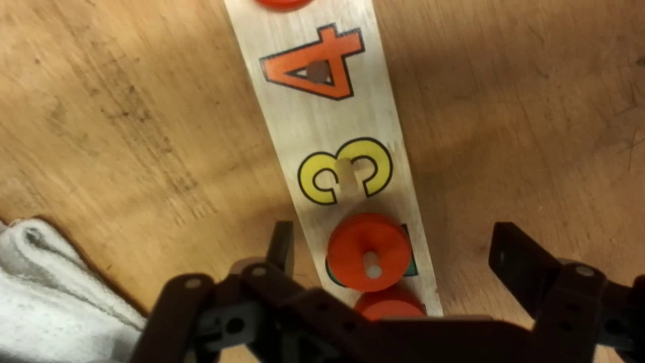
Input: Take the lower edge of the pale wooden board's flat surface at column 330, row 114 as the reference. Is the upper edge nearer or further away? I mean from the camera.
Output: Nearer.
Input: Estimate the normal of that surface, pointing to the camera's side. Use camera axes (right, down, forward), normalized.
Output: (-0.01, 0.31, -0.95)
